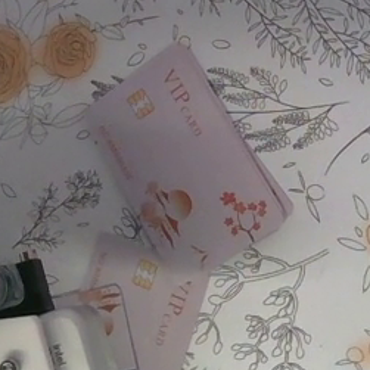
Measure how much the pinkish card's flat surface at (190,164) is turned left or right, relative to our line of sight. 17 deg left.
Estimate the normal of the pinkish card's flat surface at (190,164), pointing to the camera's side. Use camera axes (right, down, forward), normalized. [-0.30, 0.02, -0.95]
